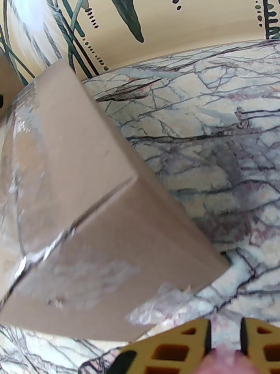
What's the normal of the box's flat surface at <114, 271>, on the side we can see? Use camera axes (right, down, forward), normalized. x=0.41, y=0.61, z=-0.68
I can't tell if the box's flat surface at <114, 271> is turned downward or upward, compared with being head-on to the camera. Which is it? Downward
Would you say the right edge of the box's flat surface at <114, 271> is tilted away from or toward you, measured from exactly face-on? Away from me
